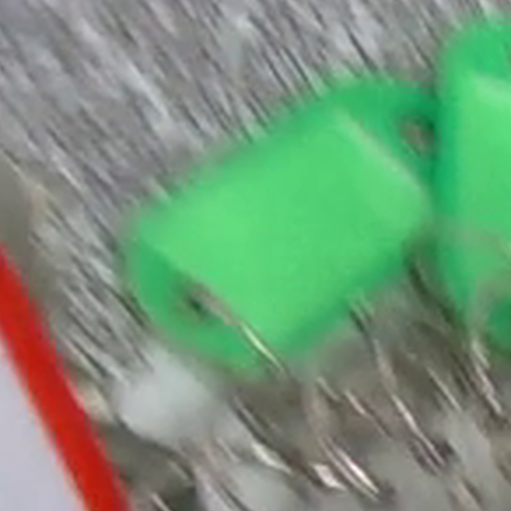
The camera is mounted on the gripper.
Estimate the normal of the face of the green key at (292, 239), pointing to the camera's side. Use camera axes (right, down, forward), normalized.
(0.14, -0.41, -0.90)
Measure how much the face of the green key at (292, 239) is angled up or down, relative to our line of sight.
25 deg up
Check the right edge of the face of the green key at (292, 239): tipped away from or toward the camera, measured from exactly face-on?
away from the camera
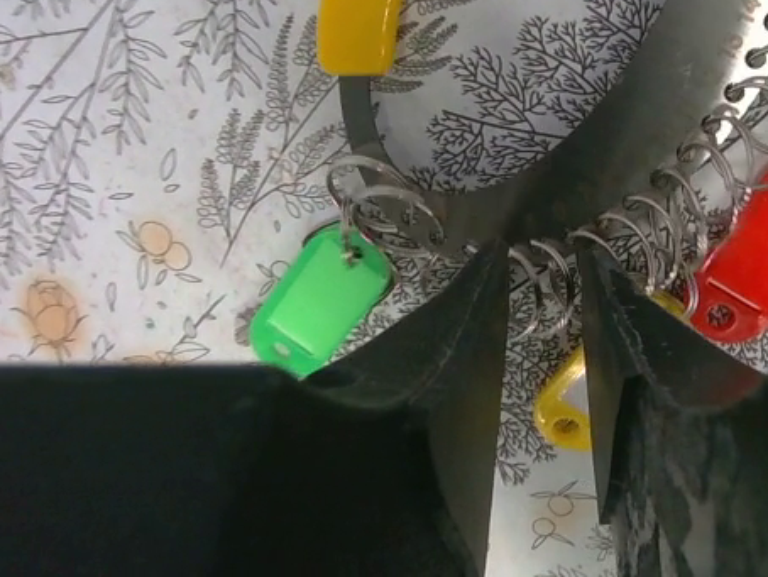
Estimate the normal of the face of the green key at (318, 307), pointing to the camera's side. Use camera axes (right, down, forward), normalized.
(-0.28, 0.42, -0.86)
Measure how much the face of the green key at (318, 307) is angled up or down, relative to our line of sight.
28 deg down
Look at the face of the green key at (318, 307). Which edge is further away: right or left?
the left edge
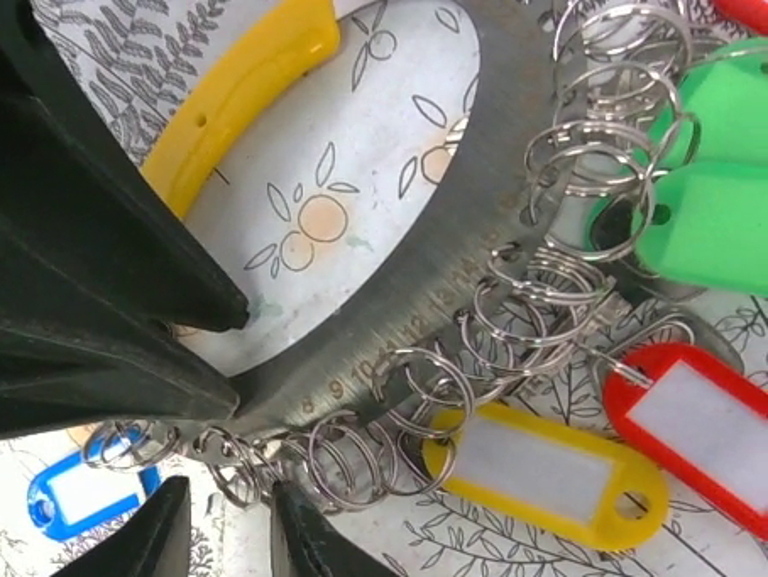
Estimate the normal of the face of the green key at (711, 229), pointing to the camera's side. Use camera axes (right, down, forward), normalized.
(-0.26, -0.16, -0.95)
